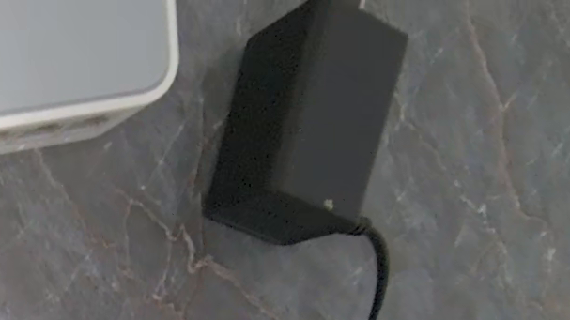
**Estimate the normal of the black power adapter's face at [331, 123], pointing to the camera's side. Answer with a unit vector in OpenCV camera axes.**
x=0.72, y=-0.22, z=-0.66

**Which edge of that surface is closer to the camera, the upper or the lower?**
lower

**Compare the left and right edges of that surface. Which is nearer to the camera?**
left

